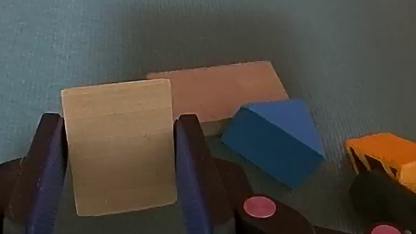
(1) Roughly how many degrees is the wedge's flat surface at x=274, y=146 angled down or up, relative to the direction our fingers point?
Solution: 20 deg down
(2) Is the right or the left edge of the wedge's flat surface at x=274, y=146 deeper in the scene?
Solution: left
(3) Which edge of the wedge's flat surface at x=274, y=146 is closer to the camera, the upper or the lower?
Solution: upper
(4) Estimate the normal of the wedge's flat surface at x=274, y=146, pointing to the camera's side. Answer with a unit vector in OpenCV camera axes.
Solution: [-0.43, 0.63, -0.65]
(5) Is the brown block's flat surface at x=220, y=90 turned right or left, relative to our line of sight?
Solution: right
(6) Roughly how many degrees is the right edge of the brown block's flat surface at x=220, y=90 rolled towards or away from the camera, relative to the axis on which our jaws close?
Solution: 5 deg away
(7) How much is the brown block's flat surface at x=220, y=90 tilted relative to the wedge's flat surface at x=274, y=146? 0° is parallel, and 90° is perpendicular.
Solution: 85 deg
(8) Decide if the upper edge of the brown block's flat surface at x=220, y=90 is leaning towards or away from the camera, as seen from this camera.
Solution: away
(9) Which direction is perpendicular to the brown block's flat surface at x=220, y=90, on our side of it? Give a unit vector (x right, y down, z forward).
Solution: [0.26, -0.53, -0.81]
